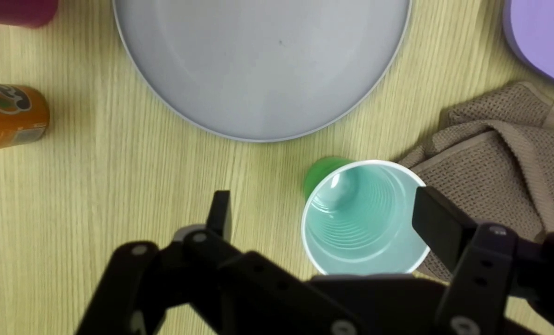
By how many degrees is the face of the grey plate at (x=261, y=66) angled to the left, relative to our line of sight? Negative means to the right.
-1

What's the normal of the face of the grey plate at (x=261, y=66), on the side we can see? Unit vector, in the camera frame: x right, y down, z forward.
[0.06, 0.16, -0.98]

